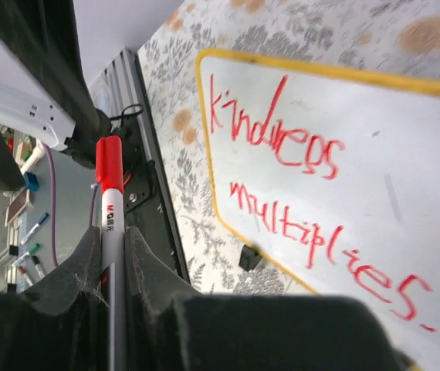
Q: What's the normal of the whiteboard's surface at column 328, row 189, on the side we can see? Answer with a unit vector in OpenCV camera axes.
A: (-0.76, 0.45, -0.48)
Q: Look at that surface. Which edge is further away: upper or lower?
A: Lower
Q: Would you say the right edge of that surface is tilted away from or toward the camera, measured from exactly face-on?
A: Toward
